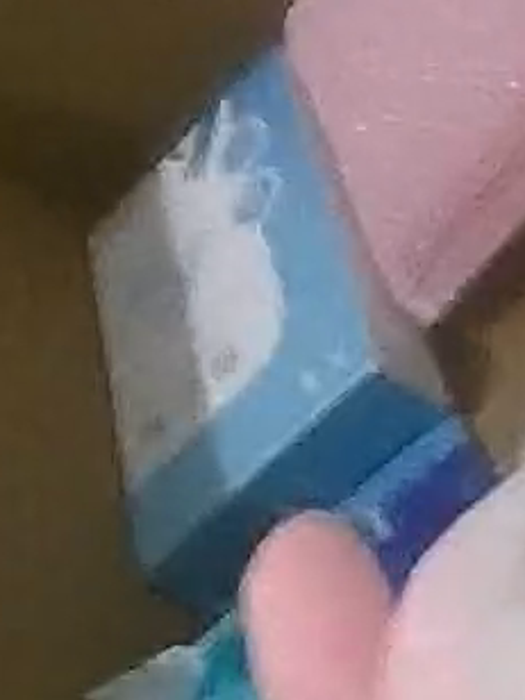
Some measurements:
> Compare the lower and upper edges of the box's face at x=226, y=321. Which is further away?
The upper edge
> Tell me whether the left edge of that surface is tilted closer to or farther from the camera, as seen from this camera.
Farther from the camera
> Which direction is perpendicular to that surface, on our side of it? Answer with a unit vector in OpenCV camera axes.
x=-0.75, y=-0.40, z=-0.53
